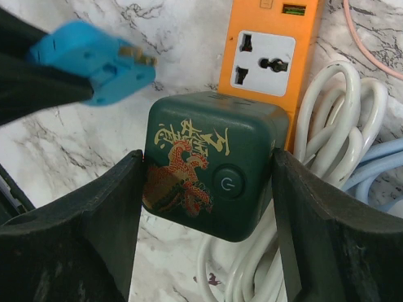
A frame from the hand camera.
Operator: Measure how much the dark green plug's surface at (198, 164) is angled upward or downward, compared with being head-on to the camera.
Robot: 15 degrees downward
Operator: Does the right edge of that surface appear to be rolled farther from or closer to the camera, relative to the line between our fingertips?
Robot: closer to the camera
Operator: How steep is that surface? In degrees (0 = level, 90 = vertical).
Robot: 1 degree
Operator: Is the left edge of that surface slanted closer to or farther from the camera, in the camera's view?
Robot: farther from the camera
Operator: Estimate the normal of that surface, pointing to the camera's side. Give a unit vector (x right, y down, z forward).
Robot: x=-0.38, y=0.20, z=-0.90
